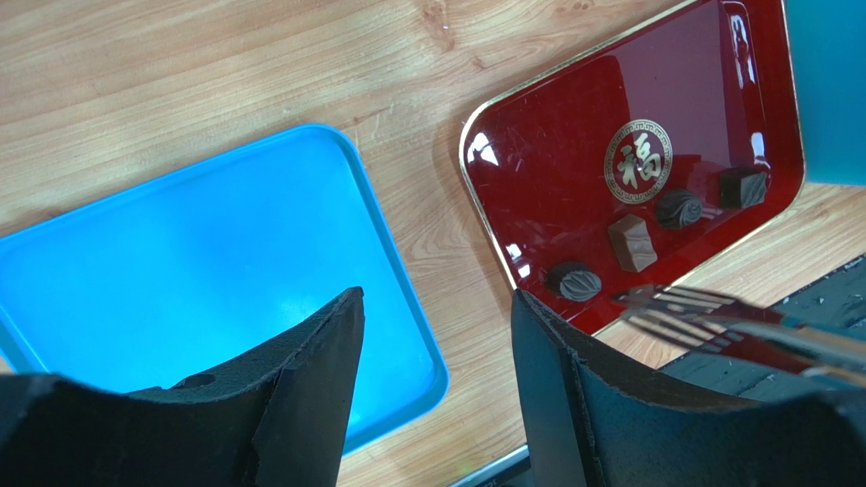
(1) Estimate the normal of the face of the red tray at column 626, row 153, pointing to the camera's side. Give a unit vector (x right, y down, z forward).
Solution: [0.27, 0.21, -0.94]
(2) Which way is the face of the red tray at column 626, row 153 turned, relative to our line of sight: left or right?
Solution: right
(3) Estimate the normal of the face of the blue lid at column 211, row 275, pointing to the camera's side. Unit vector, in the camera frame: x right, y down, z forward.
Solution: [0.28, 0.21, -0.93]
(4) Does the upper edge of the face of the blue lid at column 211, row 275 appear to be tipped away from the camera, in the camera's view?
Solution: no
